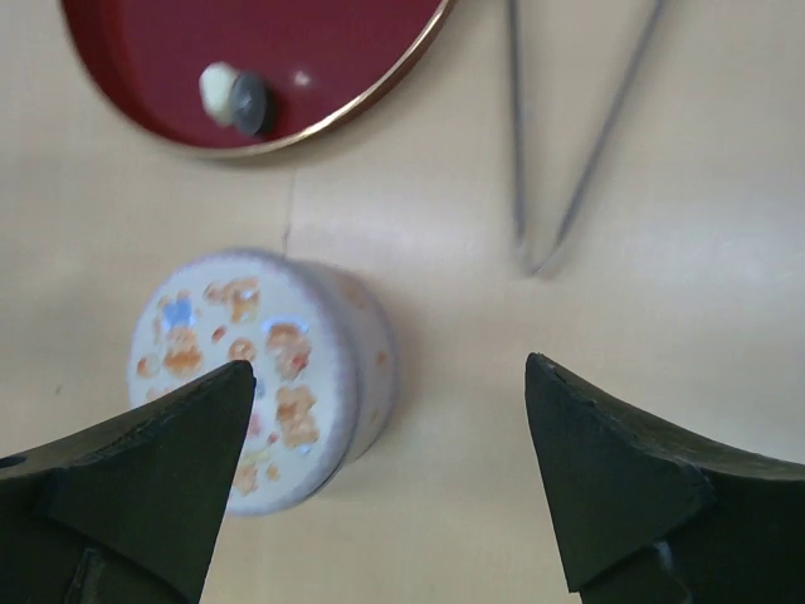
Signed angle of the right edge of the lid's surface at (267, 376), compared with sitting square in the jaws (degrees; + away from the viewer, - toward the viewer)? -17
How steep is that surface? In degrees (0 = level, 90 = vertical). 1 degree
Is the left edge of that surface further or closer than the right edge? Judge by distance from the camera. further
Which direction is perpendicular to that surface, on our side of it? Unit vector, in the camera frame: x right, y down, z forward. [-0.31, 0.00, -0.95]
